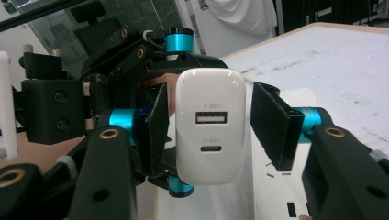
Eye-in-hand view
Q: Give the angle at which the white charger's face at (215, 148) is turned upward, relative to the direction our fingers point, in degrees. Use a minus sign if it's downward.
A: 17
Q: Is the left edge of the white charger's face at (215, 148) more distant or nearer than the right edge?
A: nearer
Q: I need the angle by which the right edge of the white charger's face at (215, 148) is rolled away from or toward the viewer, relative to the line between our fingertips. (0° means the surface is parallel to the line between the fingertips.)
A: 9° away
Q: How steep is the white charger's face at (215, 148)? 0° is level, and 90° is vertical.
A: 66°
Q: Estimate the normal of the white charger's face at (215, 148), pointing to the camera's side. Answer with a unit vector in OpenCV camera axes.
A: (0.16, 0.01, -0.99)
